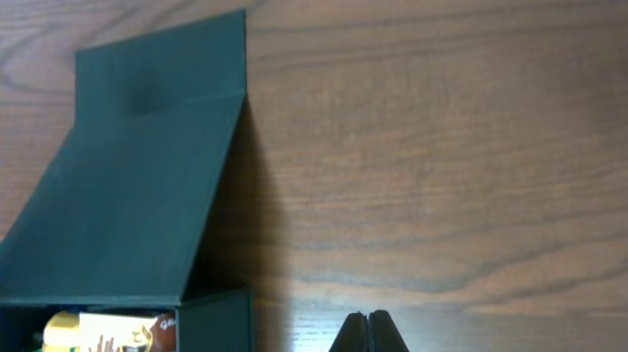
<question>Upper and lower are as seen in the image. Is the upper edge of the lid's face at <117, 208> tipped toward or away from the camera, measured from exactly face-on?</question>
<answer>Away</answer>
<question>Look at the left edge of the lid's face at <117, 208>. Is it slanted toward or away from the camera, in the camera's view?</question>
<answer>Away</answer>
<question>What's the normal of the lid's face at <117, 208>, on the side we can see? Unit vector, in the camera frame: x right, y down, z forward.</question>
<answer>x=-0.37, y=-0.55, z=-0.74</answer>
